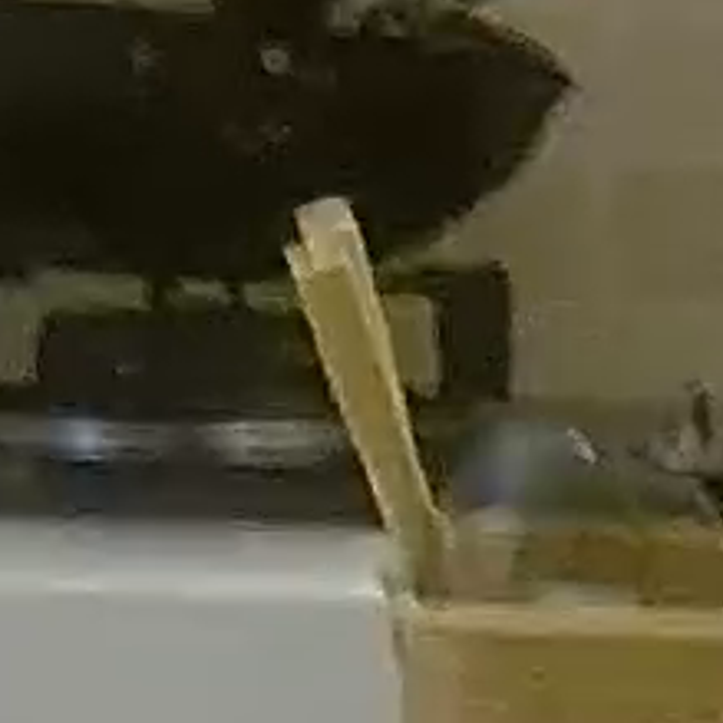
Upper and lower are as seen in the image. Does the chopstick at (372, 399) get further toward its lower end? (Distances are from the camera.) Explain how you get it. Ends: lower (433, 595); upper (310, 203)
Axis, upper to lower (right, down, forward): x=0.28, y=0.89, z=0.36
Result: yes
